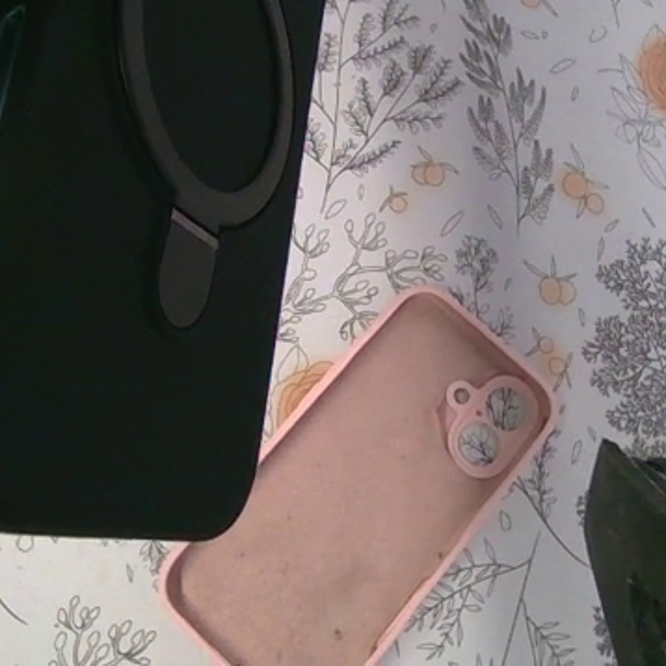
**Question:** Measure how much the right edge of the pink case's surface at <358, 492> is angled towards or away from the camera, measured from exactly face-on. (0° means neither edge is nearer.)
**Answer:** away from the camera by 11°

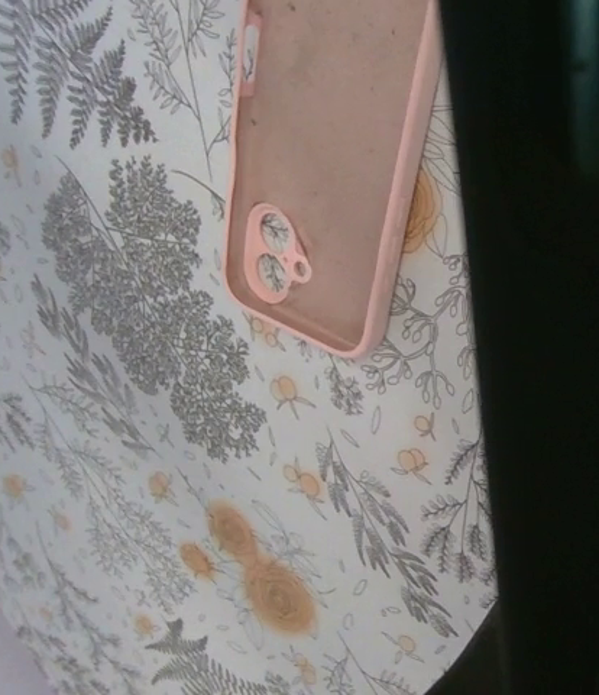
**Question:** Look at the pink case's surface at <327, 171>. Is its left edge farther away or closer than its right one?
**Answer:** farther away

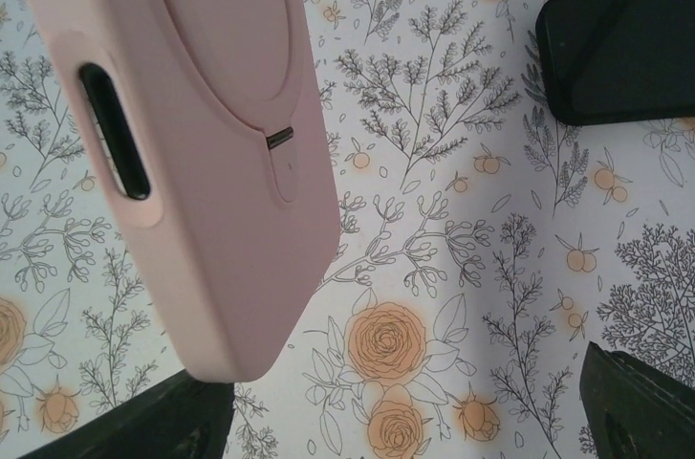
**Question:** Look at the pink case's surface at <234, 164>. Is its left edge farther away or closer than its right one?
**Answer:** closer

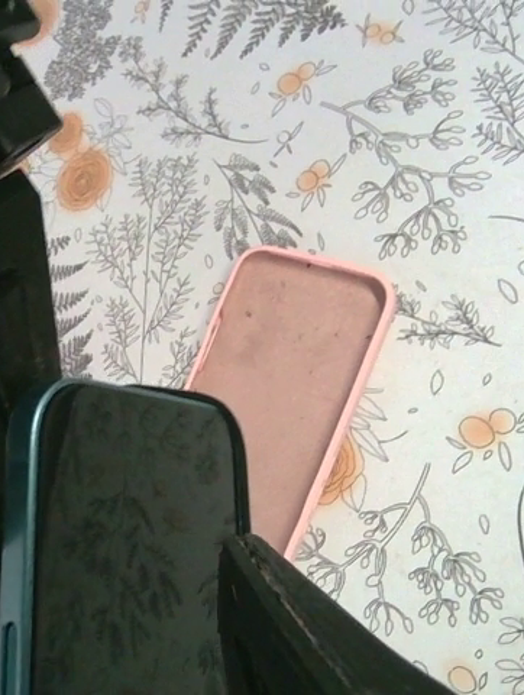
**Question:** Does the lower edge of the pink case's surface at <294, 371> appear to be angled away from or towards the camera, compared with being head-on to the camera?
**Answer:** towards the camera

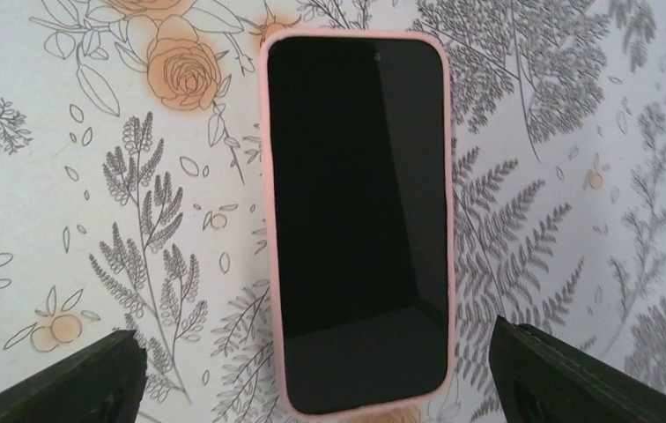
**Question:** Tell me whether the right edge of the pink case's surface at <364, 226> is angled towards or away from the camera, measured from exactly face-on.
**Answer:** away from the camera

